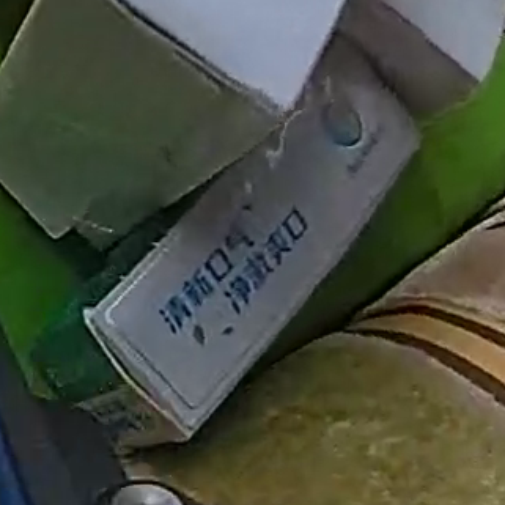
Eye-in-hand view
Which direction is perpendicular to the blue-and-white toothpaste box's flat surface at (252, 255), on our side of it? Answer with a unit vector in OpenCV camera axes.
[0.47, -0.24, -0.85]
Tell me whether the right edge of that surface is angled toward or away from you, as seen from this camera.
away from me
